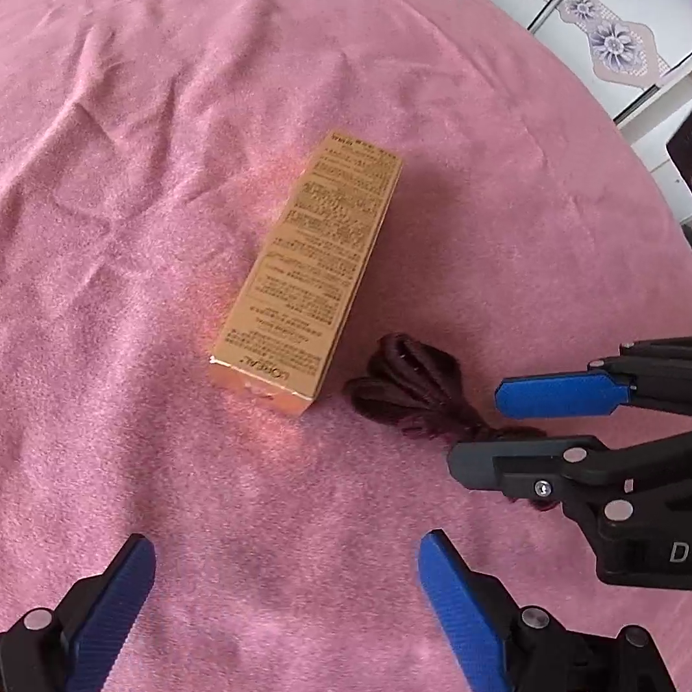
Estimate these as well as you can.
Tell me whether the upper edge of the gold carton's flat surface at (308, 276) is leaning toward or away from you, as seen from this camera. Away
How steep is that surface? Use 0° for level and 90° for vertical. 2 degrees
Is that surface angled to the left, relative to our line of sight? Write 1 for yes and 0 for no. 0
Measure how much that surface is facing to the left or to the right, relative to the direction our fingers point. Right by 7 degrees
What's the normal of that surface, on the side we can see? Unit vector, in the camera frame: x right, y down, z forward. [0.27, -0.31, -0.91]
